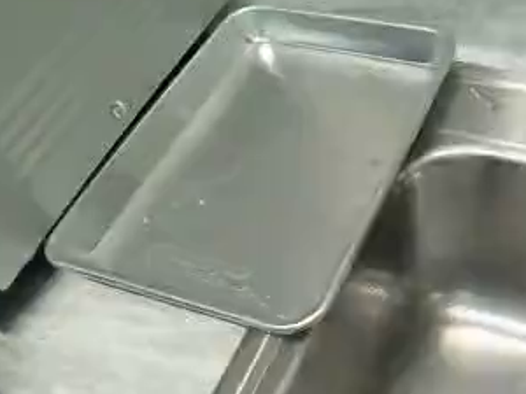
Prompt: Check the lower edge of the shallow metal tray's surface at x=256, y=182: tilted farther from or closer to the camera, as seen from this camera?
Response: closer to the camera

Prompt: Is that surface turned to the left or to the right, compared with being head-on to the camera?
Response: to the left

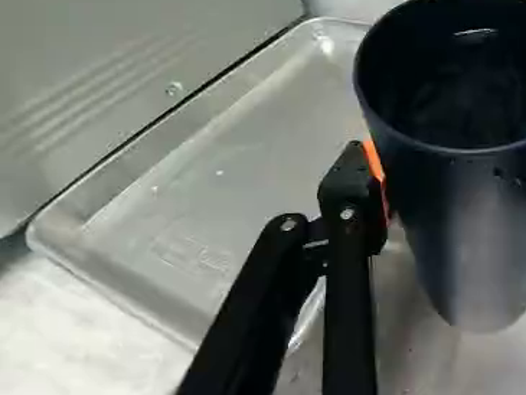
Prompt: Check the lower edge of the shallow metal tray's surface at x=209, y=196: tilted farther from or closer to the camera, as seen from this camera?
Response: closer to the camera

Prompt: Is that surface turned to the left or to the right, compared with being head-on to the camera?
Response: to the left

